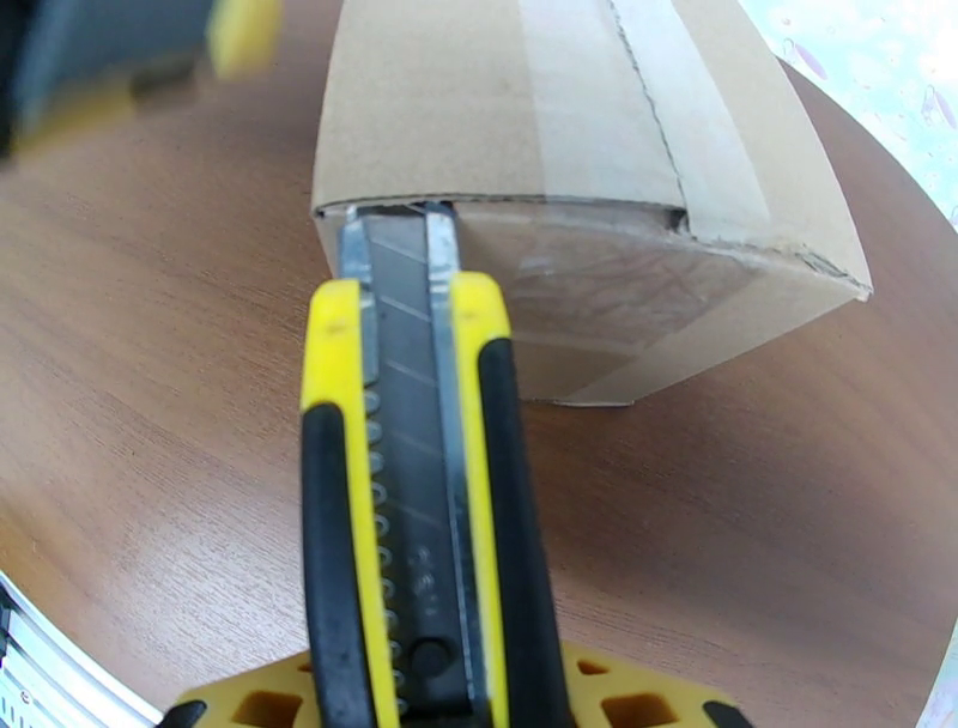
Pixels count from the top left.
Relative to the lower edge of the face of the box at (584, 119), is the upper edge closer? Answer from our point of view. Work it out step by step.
Normal (right, down, forward): x=0.09, y=-0.25, z=-0.97
Result: no
